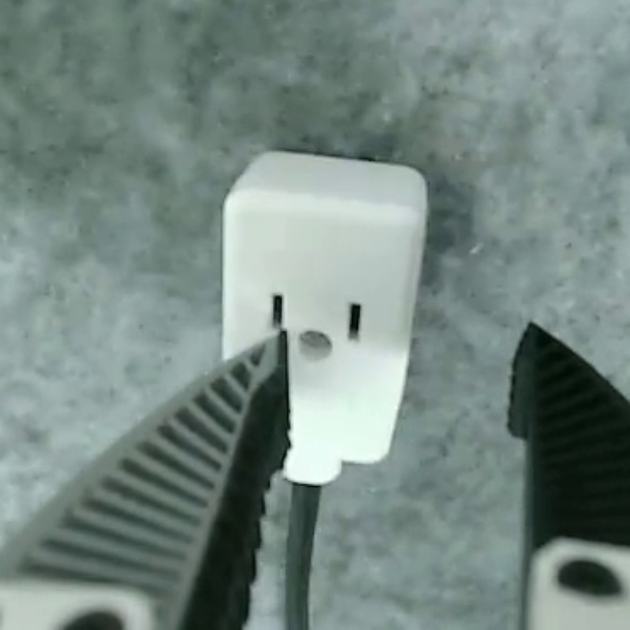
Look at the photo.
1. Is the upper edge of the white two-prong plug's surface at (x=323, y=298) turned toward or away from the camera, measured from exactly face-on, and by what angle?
Toward by 29 deg
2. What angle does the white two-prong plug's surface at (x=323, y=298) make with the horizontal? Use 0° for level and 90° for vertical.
10 deg
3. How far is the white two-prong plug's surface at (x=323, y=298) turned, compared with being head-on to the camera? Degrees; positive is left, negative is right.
12
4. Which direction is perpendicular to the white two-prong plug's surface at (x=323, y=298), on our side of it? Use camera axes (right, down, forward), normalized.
(-0.20, 0.50, -0.84)
